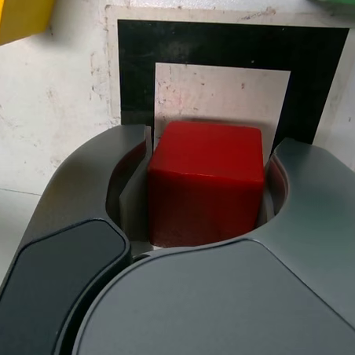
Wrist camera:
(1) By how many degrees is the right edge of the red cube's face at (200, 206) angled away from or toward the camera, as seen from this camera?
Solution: toward the camera by 7 deg
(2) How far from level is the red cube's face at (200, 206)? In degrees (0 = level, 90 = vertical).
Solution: 5 deg
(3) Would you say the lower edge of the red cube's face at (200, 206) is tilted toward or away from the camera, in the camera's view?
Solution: away from the camera
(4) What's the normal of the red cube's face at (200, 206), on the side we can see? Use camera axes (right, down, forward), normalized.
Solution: (-0.17, 0.48, -0.86)
